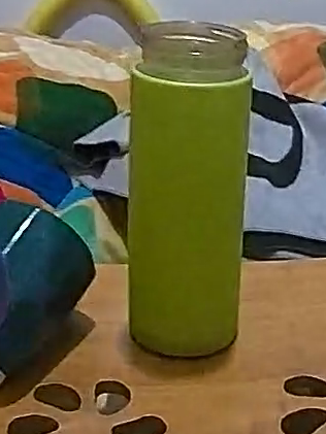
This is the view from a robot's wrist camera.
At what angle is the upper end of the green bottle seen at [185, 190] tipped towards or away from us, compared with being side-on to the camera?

27° towards

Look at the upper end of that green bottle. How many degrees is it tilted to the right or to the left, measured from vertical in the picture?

2° right

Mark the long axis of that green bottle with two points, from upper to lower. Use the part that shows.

[193, 22] and [181, 356]

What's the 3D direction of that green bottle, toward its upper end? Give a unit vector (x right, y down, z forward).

x=0.02, y=-0.89, z=-0.46

